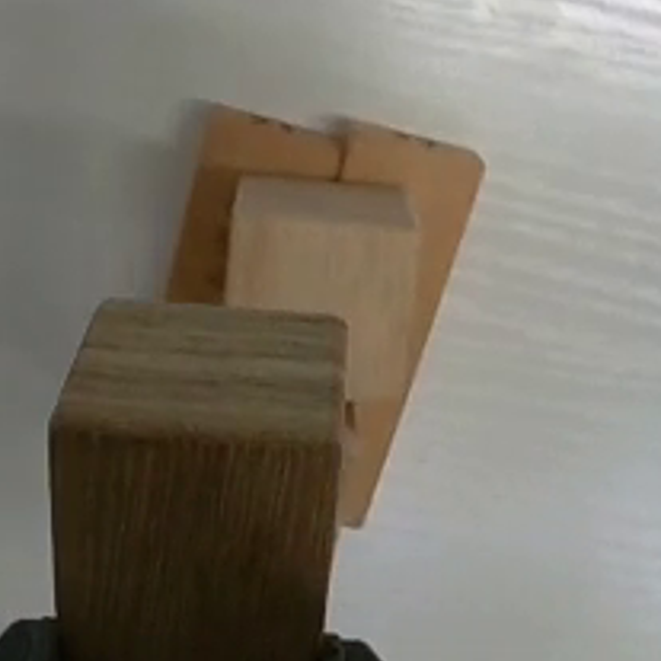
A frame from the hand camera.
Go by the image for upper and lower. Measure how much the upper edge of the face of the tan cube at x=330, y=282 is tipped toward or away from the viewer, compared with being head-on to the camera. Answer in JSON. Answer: {"direction": "toward", "degrees": 13}
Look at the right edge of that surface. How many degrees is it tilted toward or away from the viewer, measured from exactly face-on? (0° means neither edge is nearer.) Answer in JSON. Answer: {"direction": "away", "degrees": 2}
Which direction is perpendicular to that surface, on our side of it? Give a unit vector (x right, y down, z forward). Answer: x=0.04, y=0.26, z=-0.96
